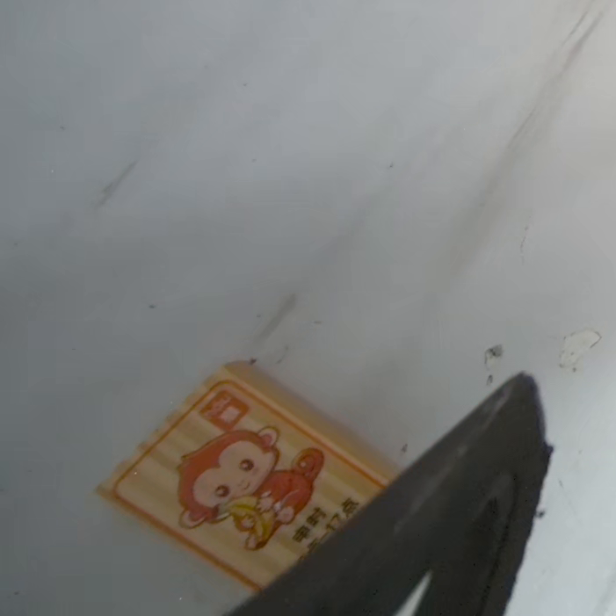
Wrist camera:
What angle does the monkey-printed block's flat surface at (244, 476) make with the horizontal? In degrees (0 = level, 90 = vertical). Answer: 1 deg
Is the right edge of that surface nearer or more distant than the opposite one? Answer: Nearer
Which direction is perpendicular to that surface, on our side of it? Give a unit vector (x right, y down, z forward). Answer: x=-0.26, y=-0.05, z=-0.97
